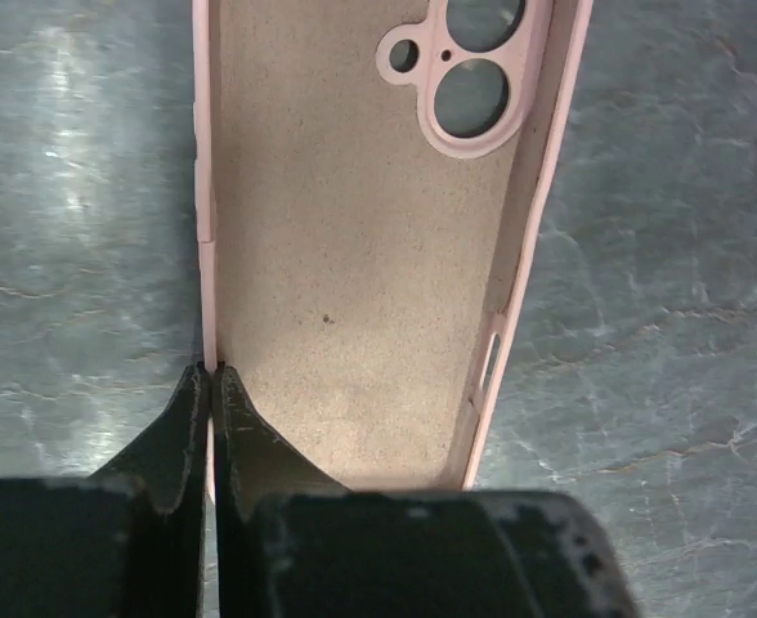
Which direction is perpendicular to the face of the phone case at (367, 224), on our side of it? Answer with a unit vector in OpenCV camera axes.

[0.27, 0.43, -0.86]

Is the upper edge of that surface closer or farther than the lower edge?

Closer

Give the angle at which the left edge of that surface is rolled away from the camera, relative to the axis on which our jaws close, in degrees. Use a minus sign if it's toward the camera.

-1

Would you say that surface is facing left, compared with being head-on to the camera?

No

